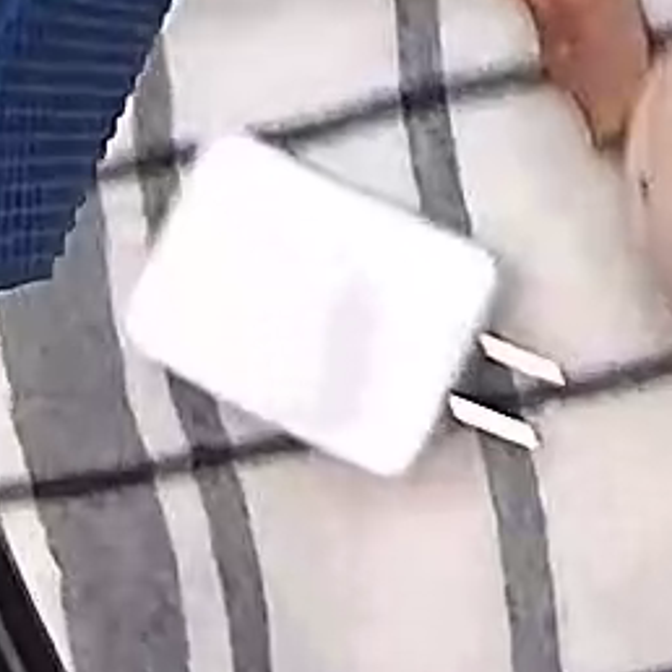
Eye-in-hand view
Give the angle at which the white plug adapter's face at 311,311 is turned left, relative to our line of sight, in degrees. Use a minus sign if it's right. 15
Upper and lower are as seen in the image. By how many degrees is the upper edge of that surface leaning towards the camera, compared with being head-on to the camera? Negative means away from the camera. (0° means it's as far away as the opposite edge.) 2
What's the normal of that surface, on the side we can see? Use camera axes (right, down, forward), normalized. [-0.24, 0.05, -0.97]
